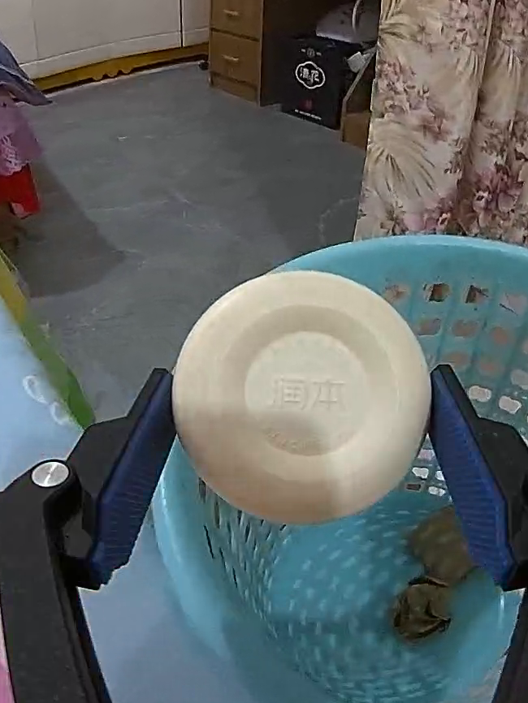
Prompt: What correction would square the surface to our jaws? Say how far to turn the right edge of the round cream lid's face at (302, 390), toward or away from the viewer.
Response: Turn it toward the viewer by 2°.

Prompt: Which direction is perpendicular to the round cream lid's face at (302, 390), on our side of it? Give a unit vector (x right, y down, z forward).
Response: [-0.02, -0.21, -0.98]

